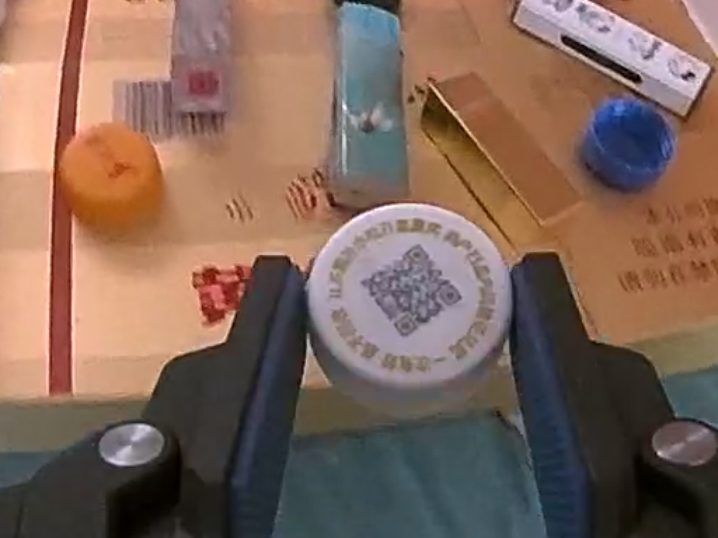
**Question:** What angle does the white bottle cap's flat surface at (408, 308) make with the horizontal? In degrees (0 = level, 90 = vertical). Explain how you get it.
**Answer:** Normal (right, down, forward): x=-0.03, y=-0.42, z=-0.90
Up: x=0.12, y=-0.56, z=-0.82
Result: 13°

